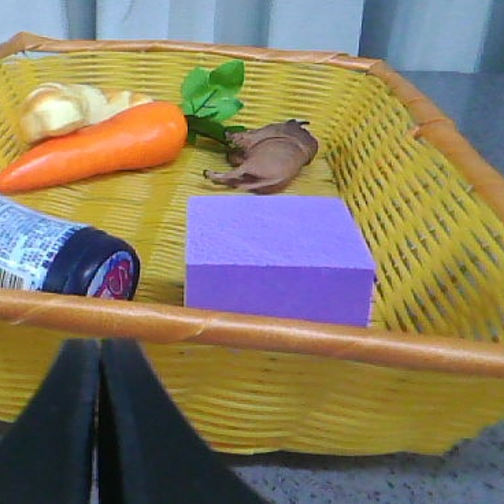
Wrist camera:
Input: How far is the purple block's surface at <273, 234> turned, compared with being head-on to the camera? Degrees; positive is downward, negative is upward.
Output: -63
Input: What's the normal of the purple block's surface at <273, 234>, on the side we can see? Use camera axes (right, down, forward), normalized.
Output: (0.06, -0.88, -0.48)
